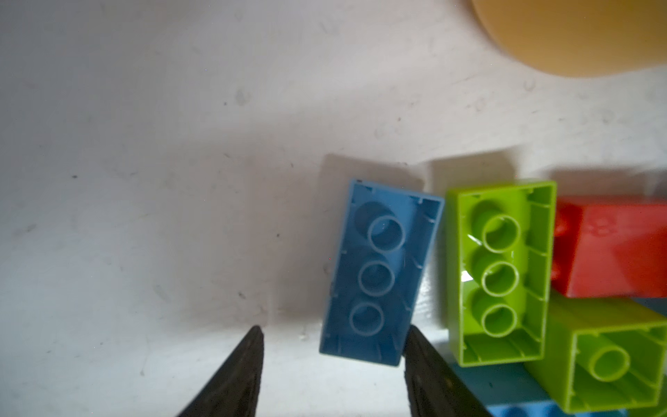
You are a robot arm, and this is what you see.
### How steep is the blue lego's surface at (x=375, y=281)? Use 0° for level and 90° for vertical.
5°

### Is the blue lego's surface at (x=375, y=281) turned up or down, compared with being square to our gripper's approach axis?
Up

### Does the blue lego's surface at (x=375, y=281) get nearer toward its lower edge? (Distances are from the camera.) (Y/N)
N

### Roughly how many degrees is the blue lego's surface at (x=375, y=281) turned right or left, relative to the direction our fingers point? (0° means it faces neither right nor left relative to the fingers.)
3° left

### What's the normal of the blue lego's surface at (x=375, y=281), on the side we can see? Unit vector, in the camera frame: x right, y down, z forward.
[-0.03, 0.15, -0.99]

